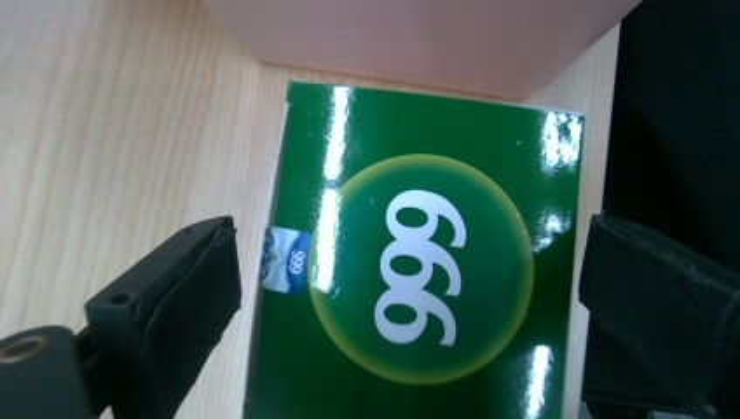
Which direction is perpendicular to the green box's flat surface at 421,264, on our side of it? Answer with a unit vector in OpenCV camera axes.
(-0.01, -0.09, -1.00)
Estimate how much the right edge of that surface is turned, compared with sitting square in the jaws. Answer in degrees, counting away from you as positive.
-1
